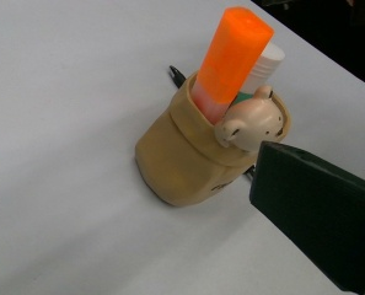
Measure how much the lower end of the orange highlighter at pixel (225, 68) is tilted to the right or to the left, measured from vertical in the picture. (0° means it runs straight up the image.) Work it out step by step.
Ends: lower (199, 118); upper (255, 10)
Result: 27 degrees left

